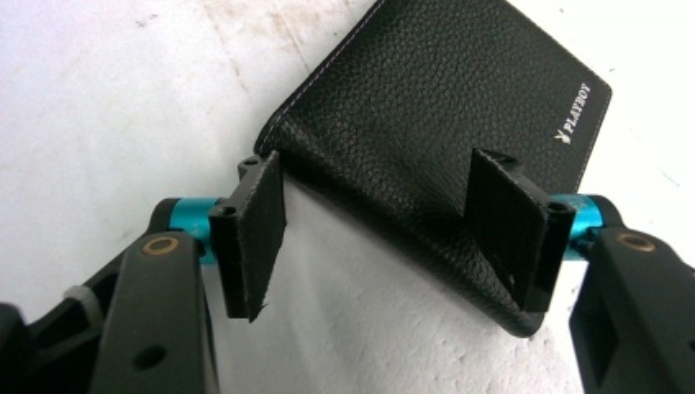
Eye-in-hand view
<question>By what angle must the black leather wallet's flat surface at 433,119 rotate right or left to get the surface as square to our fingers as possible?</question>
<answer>turn it 19° left</answer>
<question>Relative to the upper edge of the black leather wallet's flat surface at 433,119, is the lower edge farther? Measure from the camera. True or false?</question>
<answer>false</answer>
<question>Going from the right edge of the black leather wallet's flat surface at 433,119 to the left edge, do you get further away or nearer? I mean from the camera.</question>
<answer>nearer</answer>
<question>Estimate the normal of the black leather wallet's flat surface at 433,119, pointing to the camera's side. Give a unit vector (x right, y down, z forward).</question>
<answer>x=0.29, y=-0.29, z=-0.91</answer>
